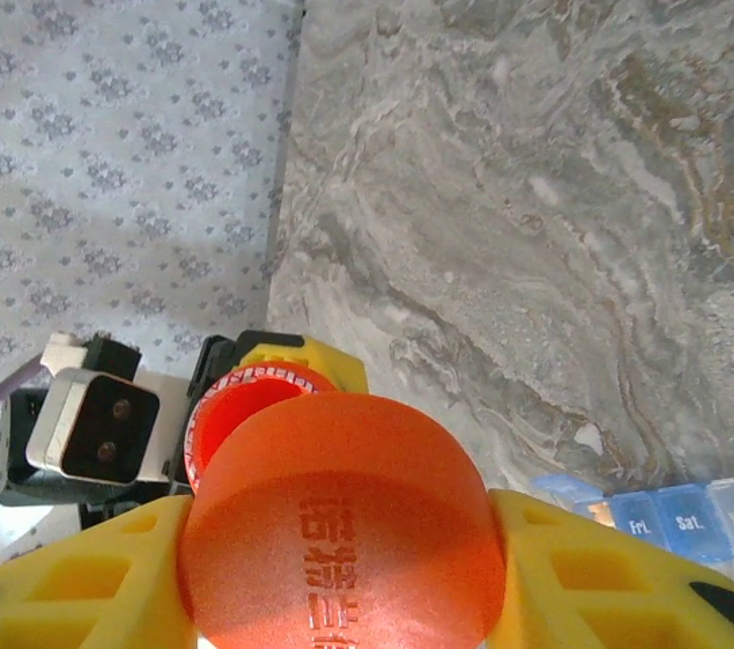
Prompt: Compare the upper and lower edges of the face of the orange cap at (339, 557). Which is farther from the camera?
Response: lower

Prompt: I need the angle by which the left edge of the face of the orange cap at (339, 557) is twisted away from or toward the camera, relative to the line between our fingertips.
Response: 2 degrees away

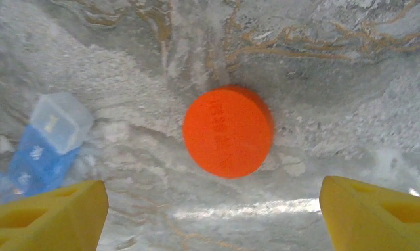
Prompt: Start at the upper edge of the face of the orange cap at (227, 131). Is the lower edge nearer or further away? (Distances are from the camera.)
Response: further away

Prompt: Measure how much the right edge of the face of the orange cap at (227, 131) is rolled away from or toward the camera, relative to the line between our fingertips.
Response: 20 degrees toward

